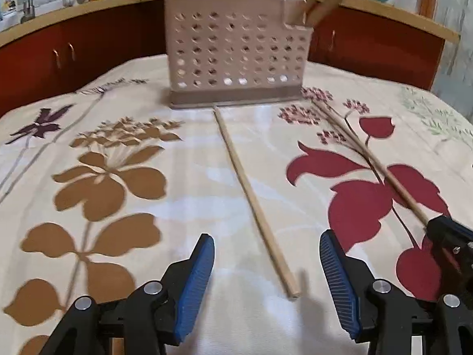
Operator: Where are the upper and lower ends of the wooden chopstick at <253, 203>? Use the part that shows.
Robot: <214, 107> and <295, 298>
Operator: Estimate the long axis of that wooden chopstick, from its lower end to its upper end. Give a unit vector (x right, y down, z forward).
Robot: (-0.25, -0.64, 0.73)
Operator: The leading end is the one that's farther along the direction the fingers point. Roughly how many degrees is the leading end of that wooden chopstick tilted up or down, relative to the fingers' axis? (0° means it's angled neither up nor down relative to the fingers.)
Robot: 27 degrees up.
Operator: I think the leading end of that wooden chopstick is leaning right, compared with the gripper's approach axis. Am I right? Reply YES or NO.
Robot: NO
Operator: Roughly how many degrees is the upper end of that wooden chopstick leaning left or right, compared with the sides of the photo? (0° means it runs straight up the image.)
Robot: 23 degrees left.
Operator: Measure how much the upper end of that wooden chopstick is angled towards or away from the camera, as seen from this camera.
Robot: 49 degrees away.
